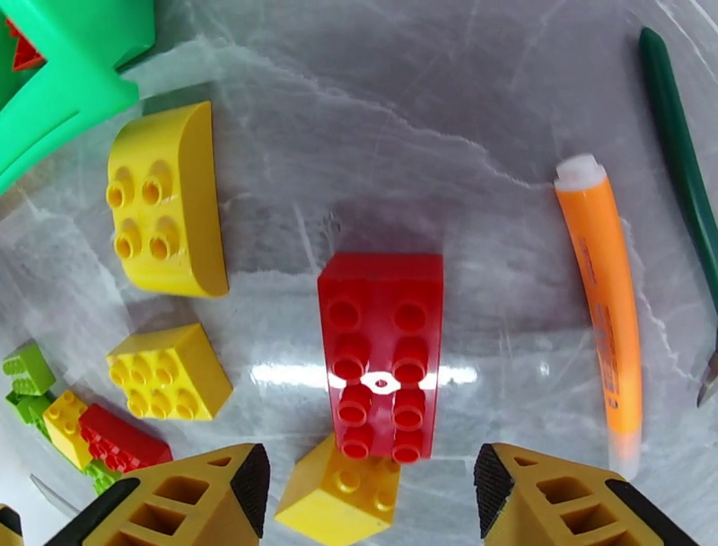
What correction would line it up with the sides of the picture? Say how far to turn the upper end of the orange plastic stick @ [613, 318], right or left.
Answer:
turn it 9 deg right
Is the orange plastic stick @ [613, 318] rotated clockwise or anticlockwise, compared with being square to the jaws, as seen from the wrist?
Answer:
anticlockwise
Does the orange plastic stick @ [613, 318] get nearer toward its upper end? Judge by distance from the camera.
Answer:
yes
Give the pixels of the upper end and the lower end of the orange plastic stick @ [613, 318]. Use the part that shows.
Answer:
[572, 158] and [623, 480]
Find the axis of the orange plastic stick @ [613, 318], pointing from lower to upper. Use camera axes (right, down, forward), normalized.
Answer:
x=-0.46, y=-0.85, z=-0.25
